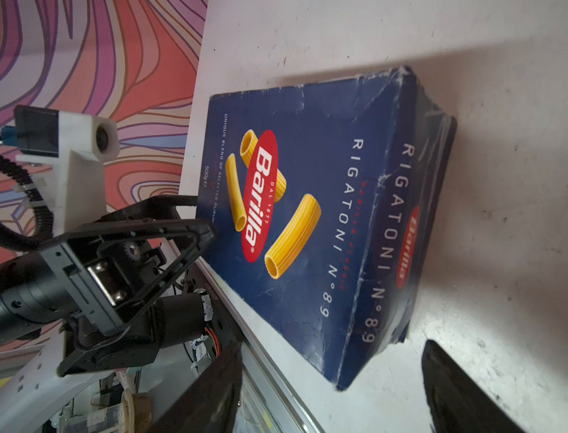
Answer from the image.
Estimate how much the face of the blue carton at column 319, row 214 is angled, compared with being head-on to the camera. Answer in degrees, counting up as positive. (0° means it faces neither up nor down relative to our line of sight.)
3

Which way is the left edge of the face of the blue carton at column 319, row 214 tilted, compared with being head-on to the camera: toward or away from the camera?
Away

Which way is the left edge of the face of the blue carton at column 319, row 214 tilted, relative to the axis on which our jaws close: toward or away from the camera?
Away

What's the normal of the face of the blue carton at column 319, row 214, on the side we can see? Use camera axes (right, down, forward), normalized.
[-0.80, -0.03, -0.60]

